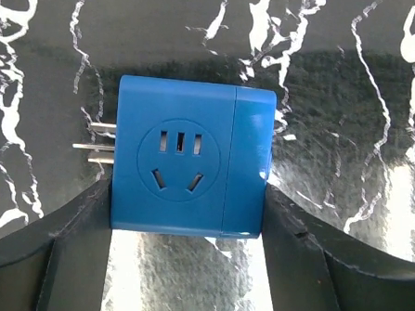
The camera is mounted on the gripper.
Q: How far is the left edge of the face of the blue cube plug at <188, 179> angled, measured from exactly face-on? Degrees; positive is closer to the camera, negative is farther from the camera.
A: 1
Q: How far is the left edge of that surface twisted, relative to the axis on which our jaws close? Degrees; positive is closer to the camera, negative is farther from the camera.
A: 2
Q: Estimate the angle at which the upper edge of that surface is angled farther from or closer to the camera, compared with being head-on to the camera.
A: closer to the camera by 7 degrees
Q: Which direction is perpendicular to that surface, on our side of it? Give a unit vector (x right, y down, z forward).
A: x=0.07, y=0.05, z=-1.00
